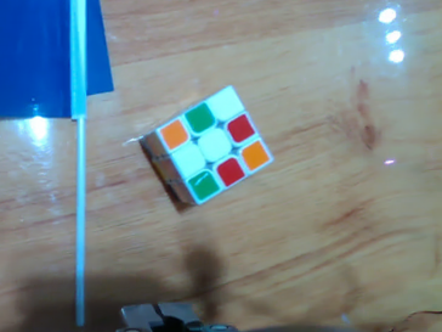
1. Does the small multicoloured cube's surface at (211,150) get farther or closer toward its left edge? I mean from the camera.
Closer
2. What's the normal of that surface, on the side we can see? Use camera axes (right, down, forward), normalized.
x=0.30, y=-0.03, z=-0.95
